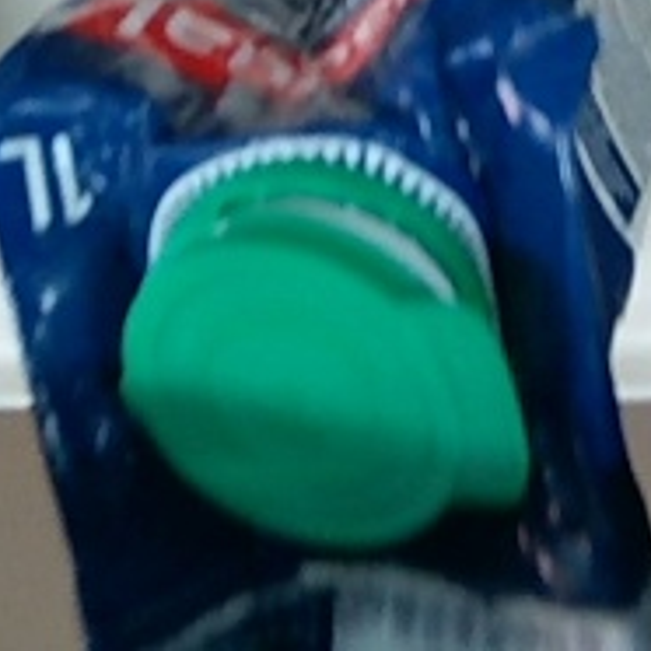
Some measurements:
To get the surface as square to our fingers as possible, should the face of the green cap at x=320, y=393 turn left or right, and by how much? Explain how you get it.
Normal (right, down, forward): [-0.24, 0.55, -0.80]
Fingers: [0.07, -0.46, 0.89]
Result: Turn it right by 10 degrees
